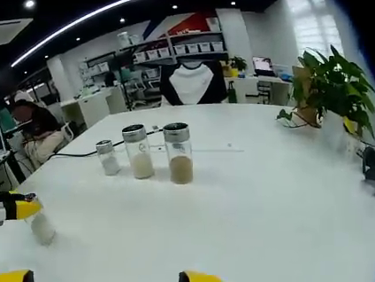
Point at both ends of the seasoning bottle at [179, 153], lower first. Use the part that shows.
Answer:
[183, 183] and [175, 123]
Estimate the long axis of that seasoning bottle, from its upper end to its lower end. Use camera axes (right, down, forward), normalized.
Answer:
[0.10, 0.93, 0.36]
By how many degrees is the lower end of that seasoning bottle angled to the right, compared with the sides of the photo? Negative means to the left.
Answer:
8
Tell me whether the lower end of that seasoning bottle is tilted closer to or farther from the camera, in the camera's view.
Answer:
farther
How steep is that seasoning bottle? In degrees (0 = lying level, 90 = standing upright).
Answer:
88 degrees
